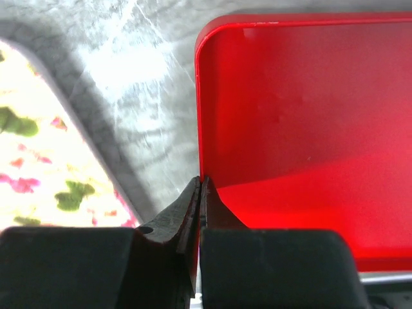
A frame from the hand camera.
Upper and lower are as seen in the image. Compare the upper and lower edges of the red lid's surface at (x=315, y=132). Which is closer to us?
Upper.
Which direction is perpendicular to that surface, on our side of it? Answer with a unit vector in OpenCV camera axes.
(-0.03, 0.60, -0.80)
